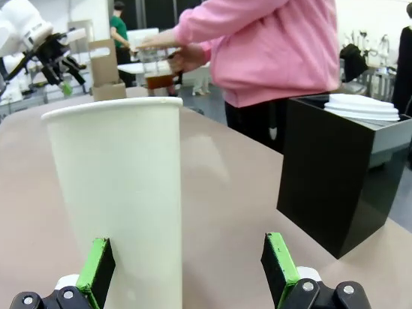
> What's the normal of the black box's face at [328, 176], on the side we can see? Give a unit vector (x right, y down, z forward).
x=-0.87, y=0.23, z=-0.43
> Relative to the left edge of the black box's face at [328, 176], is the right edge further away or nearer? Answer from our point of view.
Nearer.
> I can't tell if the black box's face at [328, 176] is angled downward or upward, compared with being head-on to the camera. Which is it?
Down.
